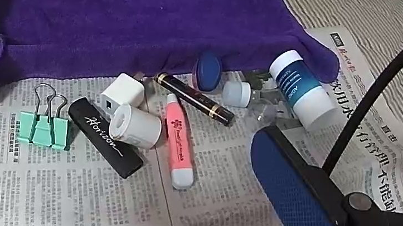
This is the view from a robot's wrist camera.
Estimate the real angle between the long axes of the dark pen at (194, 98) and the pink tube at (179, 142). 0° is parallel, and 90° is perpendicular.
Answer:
49°.
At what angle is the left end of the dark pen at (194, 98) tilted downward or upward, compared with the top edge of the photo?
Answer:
Upward by 32°.
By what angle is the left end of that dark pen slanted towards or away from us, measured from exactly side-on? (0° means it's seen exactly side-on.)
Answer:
Away from us by 11°.
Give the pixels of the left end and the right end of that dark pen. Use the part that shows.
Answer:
(156, 74) and (233, 121)
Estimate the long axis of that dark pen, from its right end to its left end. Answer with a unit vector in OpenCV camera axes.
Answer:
x=-0.83, y=-0.53, z=0.15
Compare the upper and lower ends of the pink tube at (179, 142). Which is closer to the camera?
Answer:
The lower end.
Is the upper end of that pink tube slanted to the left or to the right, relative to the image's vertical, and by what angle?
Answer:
To the left by 7°.
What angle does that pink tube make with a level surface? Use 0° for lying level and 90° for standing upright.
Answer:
0°.
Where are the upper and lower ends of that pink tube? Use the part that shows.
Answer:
(173, 95) and (184, 189)
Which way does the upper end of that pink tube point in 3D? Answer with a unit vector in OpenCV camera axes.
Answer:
x=-0.16, y=-0.83, z=0.53
